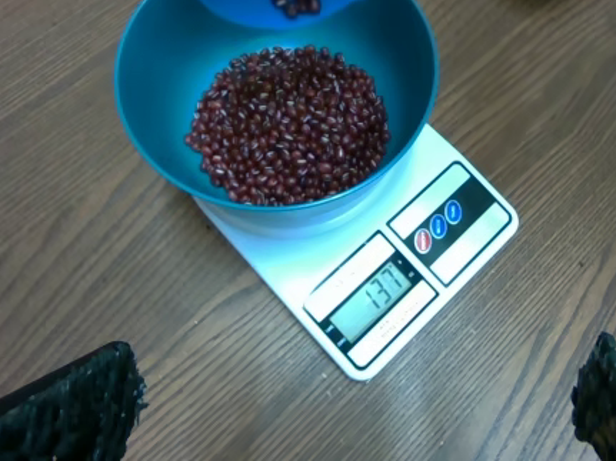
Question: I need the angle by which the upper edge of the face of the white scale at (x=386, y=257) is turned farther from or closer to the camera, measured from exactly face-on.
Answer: Farther by 9 degrees

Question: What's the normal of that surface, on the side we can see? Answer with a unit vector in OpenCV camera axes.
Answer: [-0.03, -0.22, -0.97]

